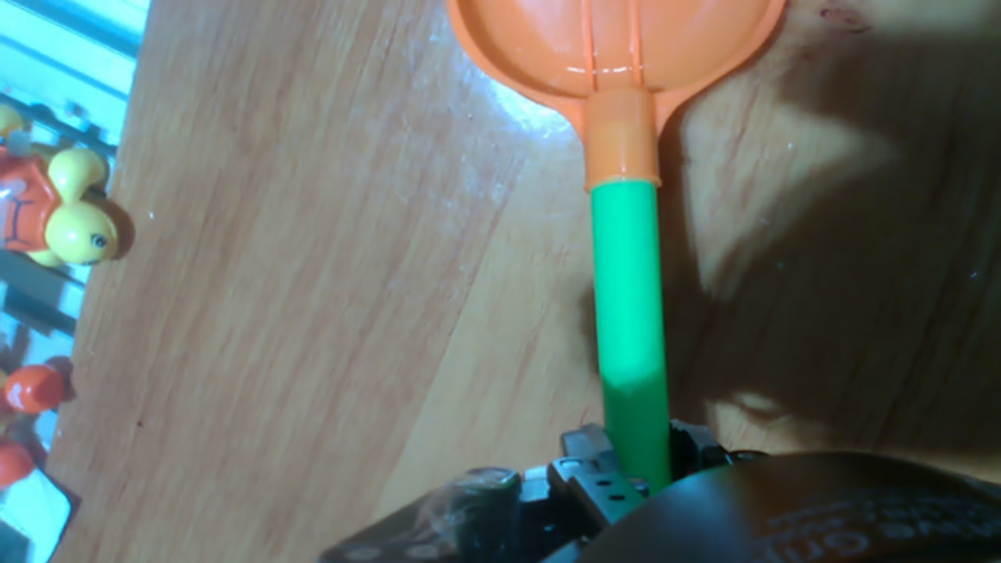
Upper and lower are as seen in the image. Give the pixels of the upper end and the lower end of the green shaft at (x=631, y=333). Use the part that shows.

(x=621, y=181) and (x=642, y=490)

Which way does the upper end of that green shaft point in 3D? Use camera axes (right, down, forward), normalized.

(-0.04, -0.99, 0.14)

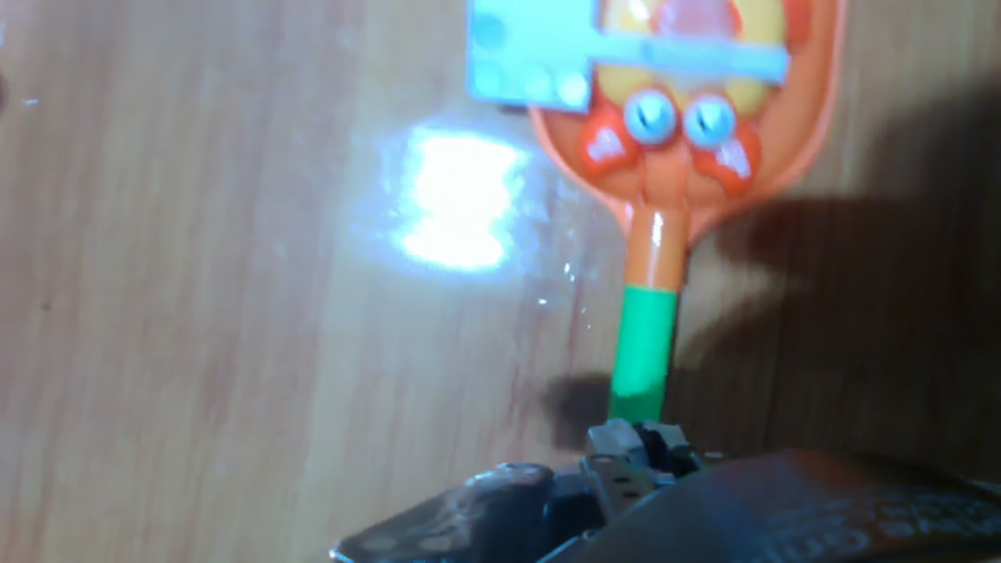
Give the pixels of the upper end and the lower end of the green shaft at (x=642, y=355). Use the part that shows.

(x=650, y=288) and (x=634, y=423)

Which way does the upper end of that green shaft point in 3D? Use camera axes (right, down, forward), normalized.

(0.09, -0.99, -0.12)

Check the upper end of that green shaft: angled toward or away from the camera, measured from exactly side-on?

Toward the camera

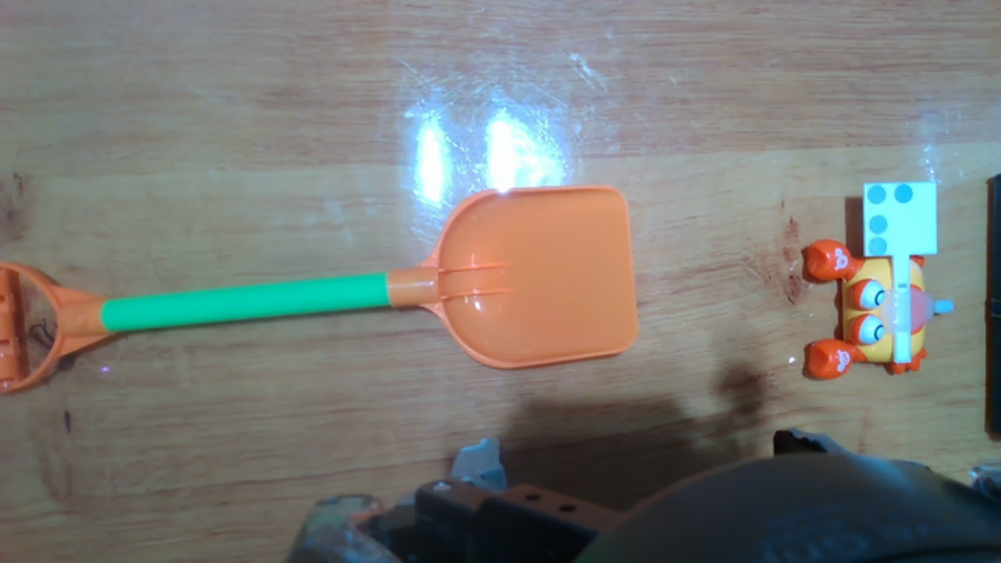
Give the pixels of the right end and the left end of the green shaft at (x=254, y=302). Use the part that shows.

(x=388, y=289) and (x=102, y=318)

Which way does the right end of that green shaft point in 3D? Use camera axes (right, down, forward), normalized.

(0.99, -0.10, -0.09)

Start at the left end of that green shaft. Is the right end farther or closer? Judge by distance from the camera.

Closer

